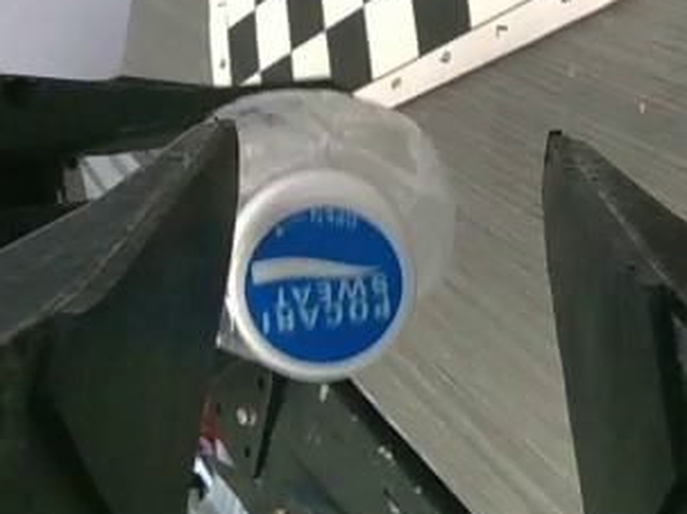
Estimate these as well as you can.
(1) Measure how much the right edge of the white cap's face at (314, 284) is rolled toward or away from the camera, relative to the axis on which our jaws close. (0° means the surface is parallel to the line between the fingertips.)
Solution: 12° away from the camera
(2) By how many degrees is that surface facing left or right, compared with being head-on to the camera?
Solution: 7° right
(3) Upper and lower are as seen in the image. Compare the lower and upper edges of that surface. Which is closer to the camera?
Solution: The upper edge
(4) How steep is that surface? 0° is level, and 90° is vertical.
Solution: 68°
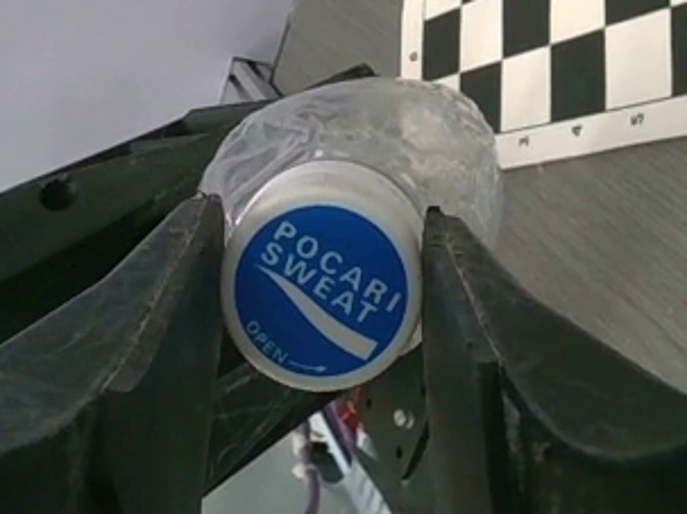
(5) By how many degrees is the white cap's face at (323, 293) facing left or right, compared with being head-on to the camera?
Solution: 4° left
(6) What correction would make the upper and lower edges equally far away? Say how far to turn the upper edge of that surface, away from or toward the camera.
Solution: Turn it 20° away from the camera
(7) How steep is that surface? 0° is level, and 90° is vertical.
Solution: 62°
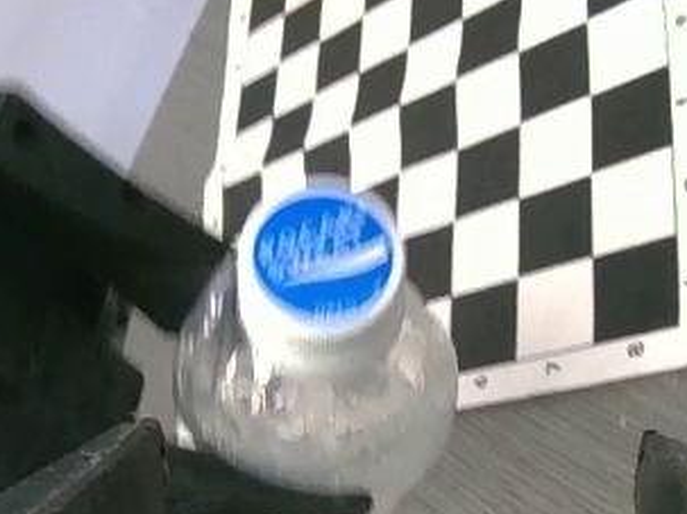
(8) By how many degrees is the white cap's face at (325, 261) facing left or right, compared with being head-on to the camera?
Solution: 2° left
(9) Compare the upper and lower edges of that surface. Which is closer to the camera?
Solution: The lower edge
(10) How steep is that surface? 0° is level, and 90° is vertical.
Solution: 46°
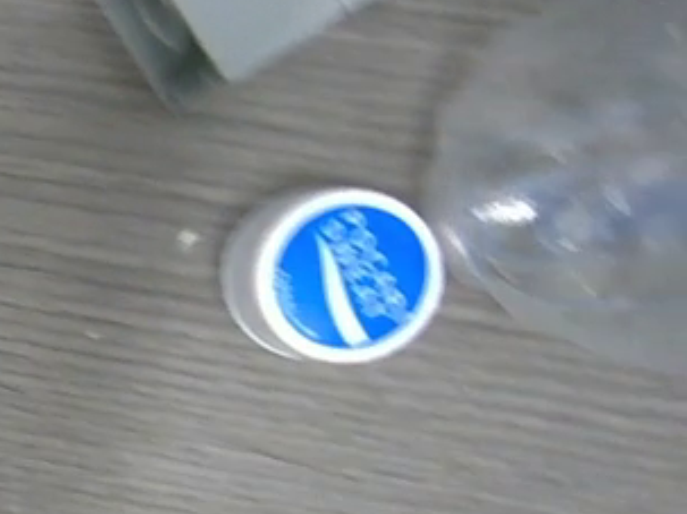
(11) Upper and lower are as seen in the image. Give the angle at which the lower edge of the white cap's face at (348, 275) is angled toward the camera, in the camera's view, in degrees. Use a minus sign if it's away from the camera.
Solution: -1
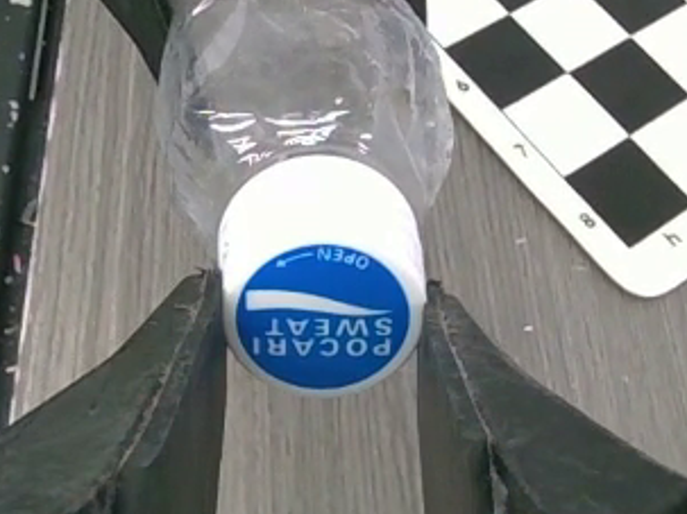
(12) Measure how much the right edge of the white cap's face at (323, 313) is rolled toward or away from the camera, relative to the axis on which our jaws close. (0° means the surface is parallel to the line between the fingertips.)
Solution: 4° away from the camera
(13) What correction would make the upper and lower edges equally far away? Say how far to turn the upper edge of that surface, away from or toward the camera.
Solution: Turn it 29° away from the camera
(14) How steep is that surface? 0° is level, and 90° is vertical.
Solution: 53°
